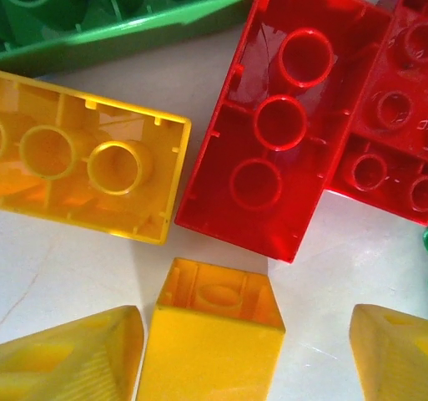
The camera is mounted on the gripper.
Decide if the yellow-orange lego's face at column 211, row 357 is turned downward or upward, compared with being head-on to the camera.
Downward
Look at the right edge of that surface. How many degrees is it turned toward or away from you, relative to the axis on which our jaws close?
2 degrees away from me
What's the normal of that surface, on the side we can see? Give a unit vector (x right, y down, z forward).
[-0.05, 0.17, -0.98]
